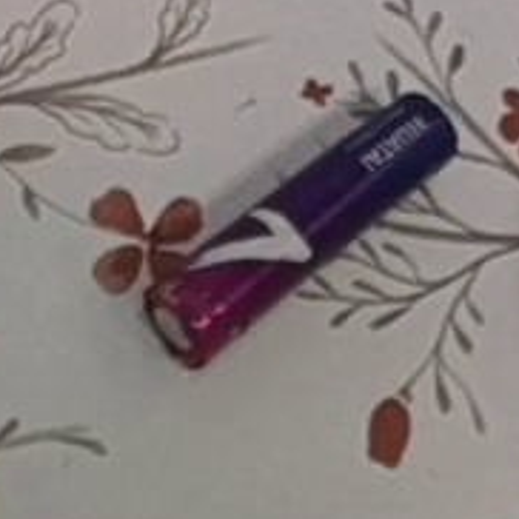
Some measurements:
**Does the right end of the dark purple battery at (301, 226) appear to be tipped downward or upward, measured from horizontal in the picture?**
up

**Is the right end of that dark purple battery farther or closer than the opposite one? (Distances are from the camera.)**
farther

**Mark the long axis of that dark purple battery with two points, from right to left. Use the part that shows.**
(442, 114) and (163, 342)

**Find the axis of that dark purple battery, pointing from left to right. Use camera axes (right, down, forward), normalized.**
(0.70, -0.59, 0.40)

